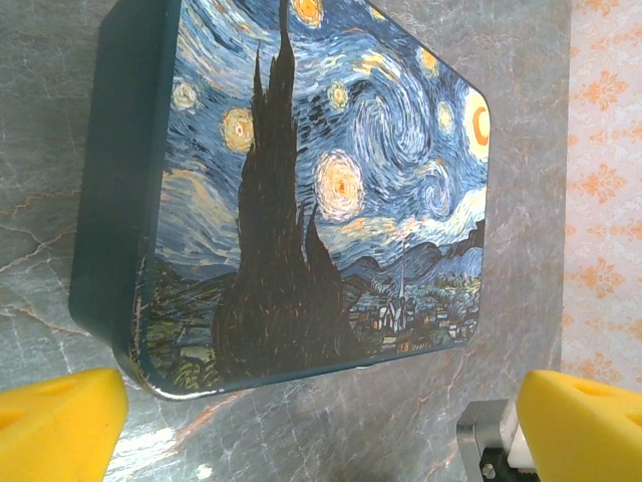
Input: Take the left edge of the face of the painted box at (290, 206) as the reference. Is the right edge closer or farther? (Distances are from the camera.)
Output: farther
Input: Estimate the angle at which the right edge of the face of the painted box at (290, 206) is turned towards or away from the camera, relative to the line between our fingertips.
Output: away by 45 degrees
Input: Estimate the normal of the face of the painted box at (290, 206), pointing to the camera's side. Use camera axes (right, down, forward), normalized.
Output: [0.69, 0.02, -0.72]
